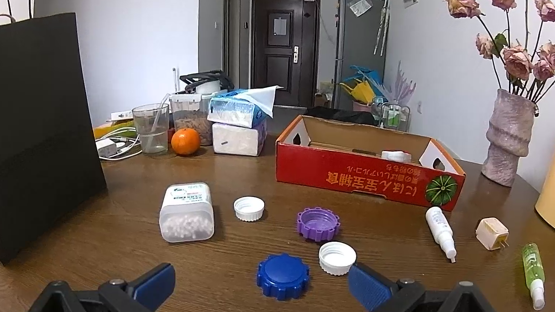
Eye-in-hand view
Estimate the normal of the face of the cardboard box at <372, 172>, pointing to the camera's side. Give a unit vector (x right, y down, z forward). (-0.25, 0.39, -0.89)
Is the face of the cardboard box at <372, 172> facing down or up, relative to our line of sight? Down.
